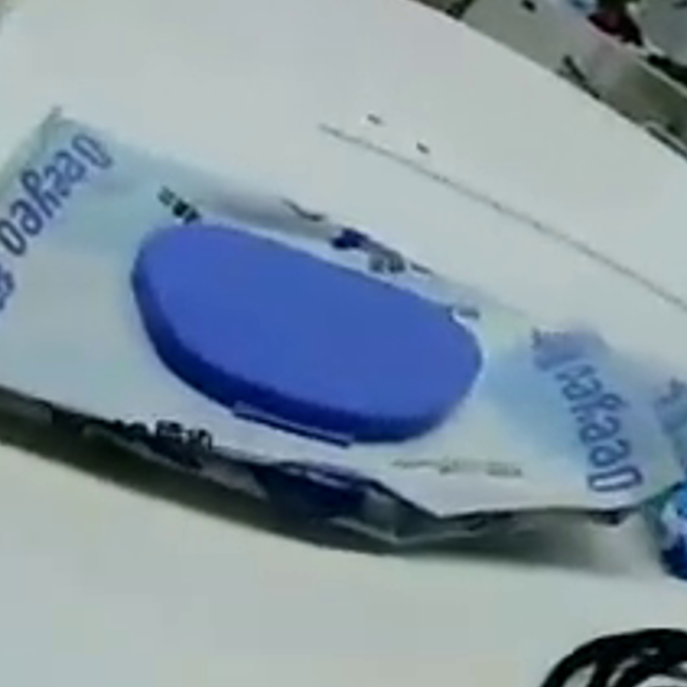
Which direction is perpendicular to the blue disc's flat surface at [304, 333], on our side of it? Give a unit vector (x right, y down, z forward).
(0.38, -0.73, -0.57)
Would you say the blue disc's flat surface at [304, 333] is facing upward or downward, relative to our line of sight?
up
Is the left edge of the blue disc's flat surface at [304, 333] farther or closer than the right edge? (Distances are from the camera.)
closer
